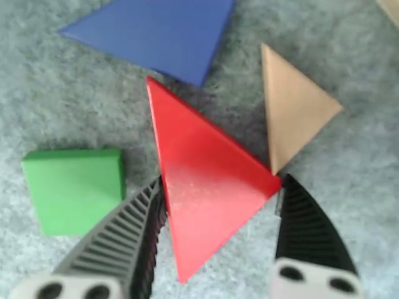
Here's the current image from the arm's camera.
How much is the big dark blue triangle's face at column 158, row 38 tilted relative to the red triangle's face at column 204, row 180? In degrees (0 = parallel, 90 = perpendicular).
5 deg
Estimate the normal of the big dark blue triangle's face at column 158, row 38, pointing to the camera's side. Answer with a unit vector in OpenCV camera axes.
x=0.08, y=0.39, z=-0.92
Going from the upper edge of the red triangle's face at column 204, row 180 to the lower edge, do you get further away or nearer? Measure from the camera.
further away
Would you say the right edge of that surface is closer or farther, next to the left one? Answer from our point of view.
farther
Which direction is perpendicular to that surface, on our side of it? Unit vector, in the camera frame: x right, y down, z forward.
x=0.17, y=0.39, z=-0.90
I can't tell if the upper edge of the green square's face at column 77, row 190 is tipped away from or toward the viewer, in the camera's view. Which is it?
toward the viewer
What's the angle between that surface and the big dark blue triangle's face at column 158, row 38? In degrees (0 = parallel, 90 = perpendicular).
4 deg
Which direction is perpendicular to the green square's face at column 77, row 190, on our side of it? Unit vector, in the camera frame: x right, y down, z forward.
x=0.13, y=0.43, z=-0.89
